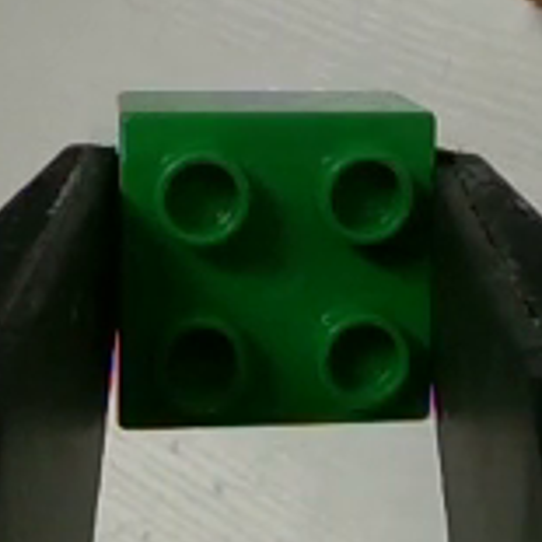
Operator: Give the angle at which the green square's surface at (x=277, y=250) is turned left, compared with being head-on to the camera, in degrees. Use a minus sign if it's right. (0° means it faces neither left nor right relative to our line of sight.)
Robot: -5
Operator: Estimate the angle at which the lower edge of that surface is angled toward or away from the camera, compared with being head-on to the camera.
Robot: 6 degrees away from the camera.
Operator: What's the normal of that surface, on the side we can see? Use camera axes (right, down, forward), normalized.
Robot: x=0.08, y=0.13, z=-0.99
